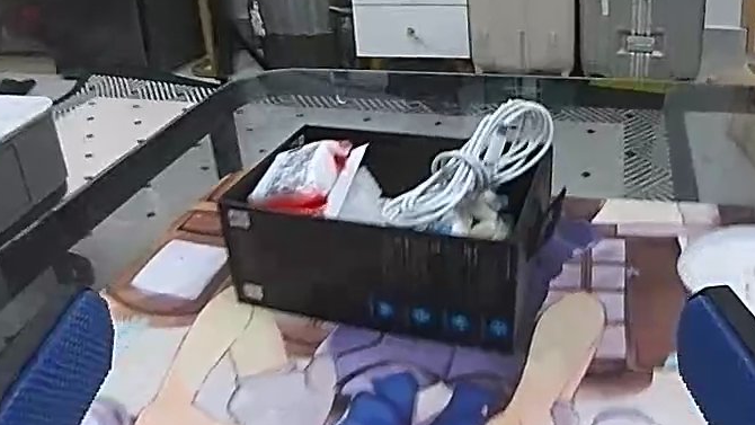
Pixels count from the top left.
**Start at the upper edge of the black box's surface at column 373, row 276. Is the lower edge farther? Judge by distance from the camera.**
yes

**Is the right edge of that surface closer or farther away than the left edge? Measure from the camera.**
closer

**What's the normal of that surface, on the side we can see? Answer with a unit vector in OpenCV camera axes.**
[-0.36, 0.48, -0.80]

